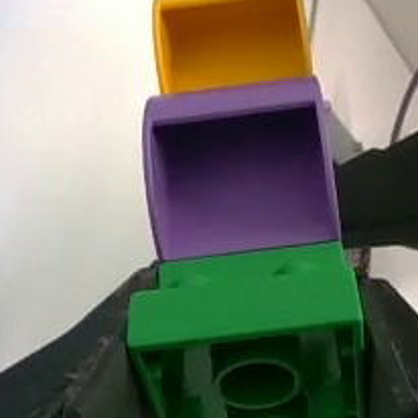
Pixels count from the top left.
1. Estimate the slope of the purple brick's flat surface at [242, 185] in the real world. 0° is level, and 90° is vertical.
59 degrees.
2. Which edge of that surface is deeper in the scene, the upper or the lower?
Upper.
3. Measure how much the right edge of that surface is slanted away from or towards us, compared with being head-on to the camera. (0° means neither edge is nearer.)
4 degrees towards.
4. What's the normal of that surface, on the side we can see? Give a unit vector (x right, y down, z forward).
x=-0.11, y=-0.27, z=-0.96
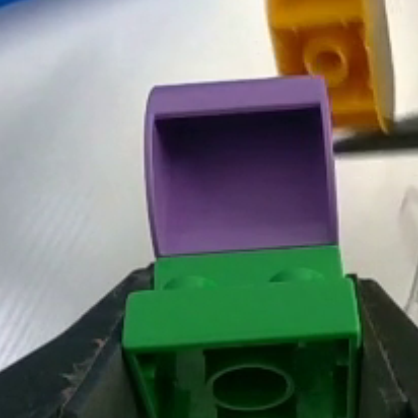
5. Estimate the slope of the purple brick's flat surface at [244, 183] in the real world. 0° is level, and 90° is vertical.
52 degrees.
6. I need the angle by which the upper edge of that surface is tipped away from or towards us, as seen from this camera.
26 degrees away.
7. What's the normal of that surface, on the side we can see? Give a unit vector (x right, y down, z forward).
x=-0.10, y=-0.41, z=-0.91
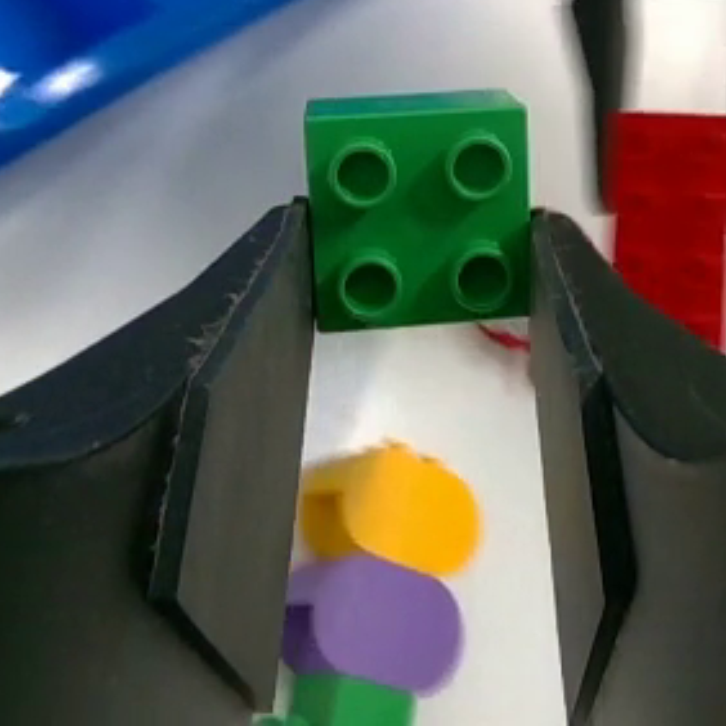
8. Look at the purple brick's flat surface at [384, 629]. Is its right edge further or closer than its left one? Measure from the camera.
Further.
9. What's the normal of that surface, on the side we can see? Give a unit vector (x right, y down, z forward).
x=0.55, y=-0.21, z=-0.81
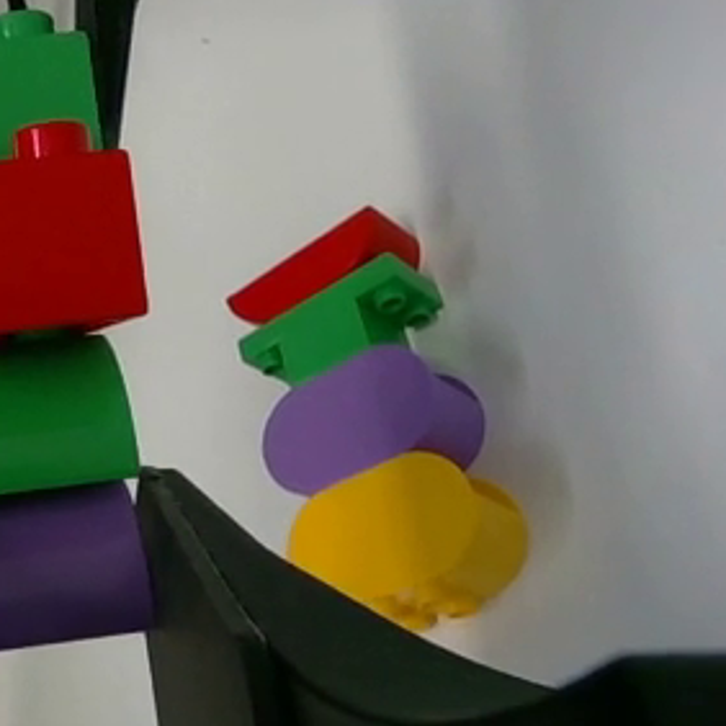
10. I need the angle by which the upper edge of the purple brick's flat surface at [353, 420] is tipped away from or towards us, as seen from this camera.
17 degrees away.
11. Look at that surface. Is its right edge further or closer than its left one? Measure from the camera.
Closer.
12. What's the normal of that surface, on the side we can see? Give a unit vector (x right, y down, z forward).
x=-0.52, y=-0.29, z=-0.80
